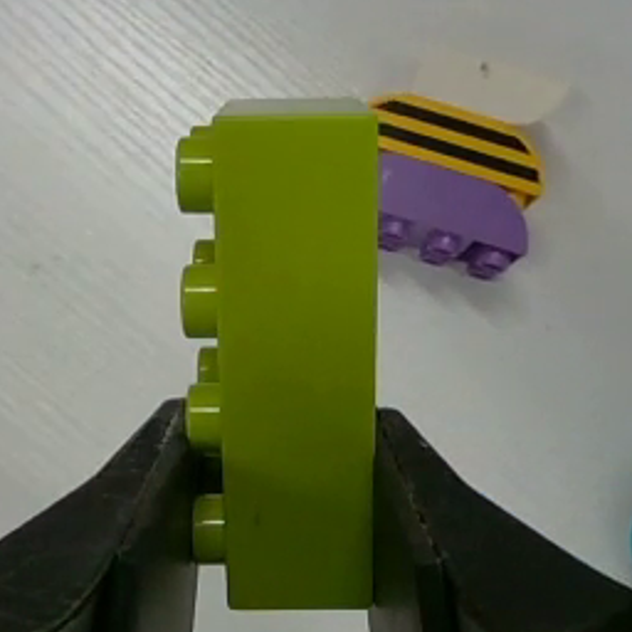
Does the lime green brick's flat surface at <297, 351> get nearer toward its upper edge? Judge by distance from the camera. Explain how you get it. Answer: Normal (right, down, forward): (-0.01, 0.26, -0.97)
Result: yes
